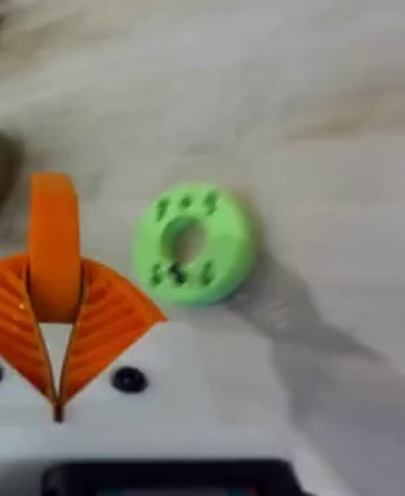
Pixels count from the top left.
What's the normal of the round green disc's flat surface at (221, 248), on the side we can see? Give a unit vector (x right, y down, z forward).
[-0.47, -0.28, -0.84]

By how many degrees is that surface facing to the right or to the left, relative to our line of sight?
27 deg left

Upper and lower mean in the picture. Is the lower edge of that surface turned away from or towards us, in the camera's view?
towards

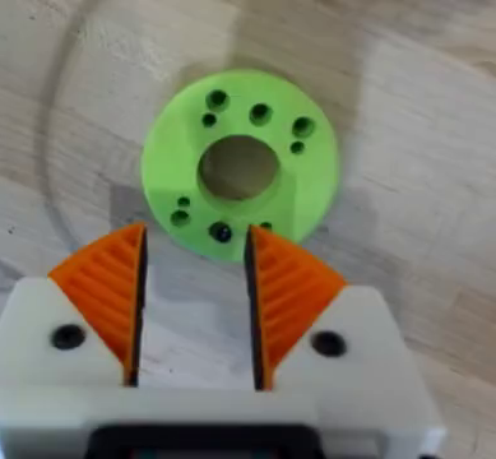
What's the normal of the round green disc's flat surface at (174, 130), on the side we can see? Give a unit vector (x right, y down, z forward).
[0.04, 0.40, -0.91]

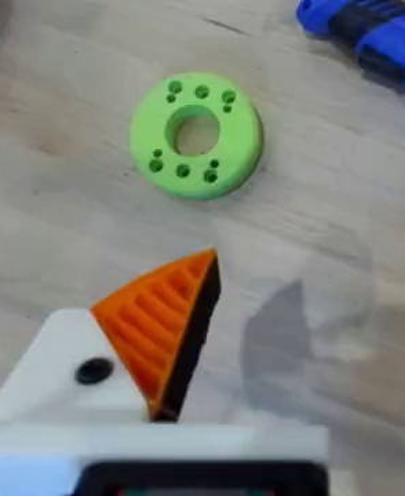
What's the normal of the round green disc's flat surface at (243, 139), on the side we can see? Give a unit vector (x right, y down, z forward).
[-0.26, -0.12, -0.96]

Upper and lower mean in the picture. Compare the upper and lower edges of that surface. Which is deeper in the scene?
upper

